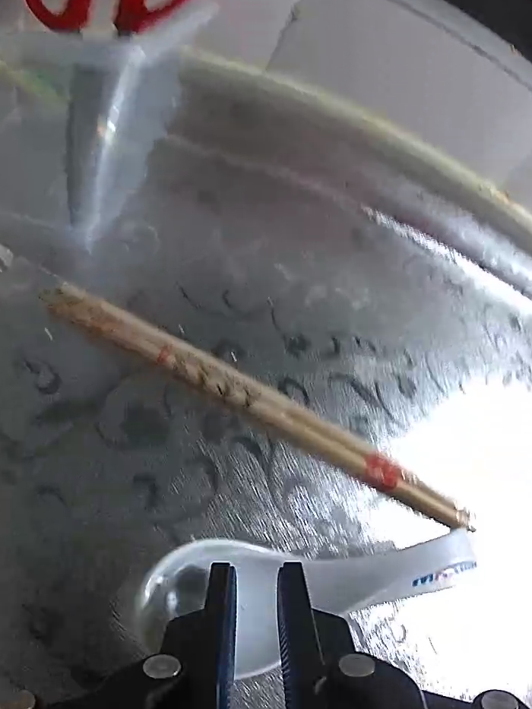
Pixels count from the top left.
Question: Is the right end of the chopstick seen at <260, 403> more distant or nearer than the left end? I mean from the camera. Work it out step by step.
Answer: Ends: right <472, 529>; left <44, 286>
Axis, left to right (right, down, forward): (0.86, 0.50, 0.09)
Result: More distant.

